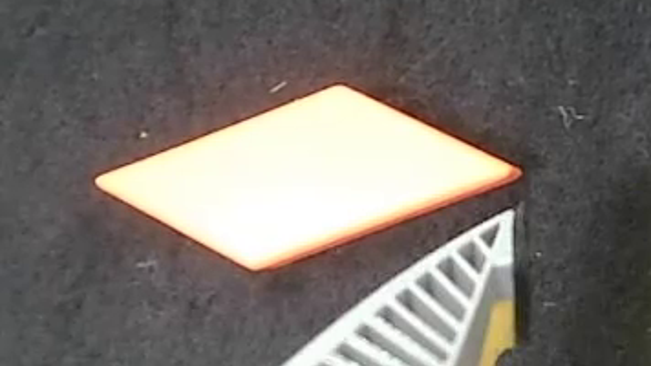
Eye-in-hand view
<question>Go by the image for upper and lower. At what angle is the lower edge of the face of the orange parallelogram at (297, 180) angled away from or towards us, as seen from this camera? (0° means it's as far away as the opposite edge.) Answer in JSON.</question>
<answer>{"direction": "towards", "degrees": 8}</answer>
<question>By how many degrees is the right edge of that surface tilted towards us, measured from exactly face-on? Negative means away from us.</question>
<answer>27</answer>
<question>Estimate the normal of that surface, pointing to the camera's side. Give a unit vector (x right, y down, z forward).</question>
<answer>[-0.43, -0.12, -0.90]</answer>
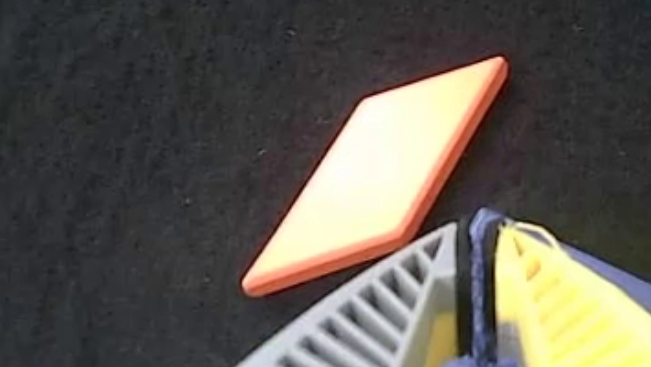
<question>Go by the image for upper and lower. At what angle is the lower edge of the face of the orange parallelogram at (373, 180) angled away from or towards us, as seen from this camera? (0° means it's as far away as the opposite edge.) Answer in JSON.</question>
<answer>{"direction": "towards", "degrees": 24}</answer>
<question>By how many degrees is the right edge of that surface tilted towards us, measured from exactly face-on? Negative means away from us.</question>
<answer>19</answer>
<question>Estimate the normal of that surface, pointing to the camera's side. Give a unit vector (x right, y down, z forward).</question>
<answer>[-0.35, -0.39, -0.85]</answer>
